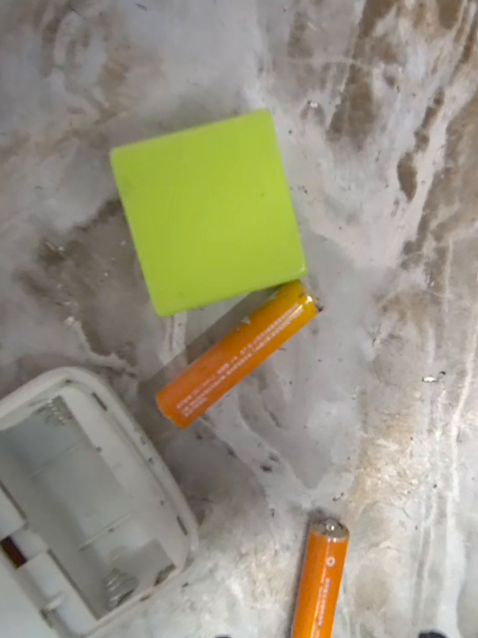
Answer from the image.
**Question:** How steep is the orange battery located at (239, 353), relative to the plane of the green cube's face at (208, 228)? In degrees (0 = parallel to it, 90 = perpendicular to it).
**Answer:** 0°

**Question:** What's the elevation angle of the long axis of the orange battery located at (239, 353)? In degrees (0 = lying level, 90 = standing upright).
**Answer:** 0°

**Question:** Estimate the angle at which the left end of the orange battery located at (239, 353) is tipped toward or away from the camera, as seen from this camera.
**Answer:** away from the camera by 8°

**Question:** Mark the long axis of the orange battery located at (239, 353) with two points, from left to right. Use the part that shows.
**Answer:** (166, 416) and (310, 292)

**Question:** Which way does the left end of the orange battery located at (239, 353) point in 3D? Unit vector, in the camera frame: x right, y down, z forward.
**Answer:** x=-0.77, y=0.63, z=0.09

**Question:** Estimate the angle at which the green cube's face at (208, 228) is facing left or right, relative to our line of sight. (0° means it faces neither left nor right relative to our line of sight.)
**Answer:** left by 5°

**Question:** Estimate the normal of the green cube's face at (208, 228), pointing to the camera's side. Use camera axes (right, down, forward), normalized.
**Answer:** x=-0.04, y=0.10, z=-0.99

